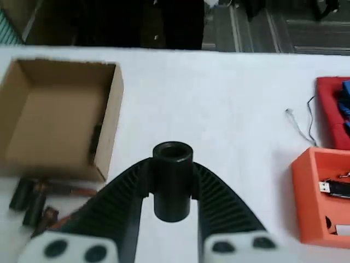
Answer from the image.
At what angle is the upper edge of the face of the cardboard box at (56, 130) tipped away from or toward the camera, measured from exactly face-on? 30 deg away from the camera
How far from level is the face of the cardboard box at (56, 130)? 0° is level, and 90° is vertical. 0 deg
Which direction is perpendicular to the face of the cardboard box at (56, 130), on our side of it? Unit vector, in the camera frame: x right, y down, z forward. (-0.01, -0.46, -0.89)
